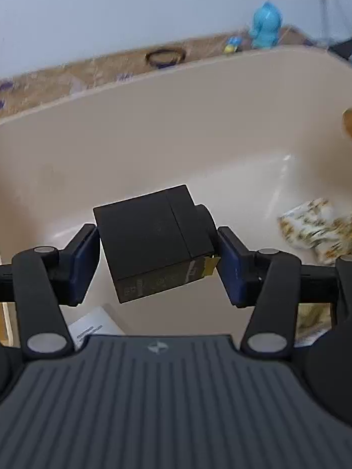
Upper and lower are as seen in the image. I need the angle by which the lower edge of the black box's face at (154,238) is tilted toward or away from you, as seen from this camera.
25° toward

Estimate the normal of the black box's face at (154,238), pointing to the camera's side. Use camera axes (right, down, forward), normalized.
[0.03, -0.44, -0.90]

